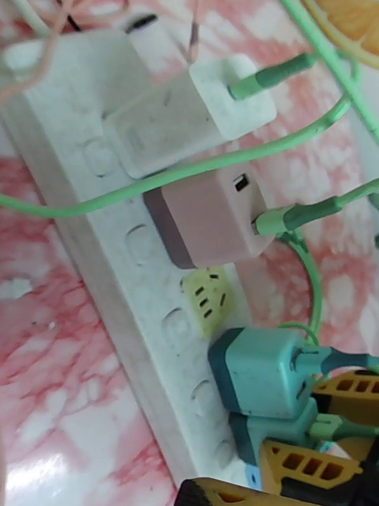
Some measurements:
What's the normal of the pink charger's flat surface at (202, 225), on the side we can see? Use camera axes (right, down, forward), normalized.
x=-0.53, y=0.44, z=-0.72
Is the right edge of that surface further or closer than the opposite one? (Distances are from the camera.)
Closer
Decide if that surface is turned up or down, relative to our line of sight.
Down
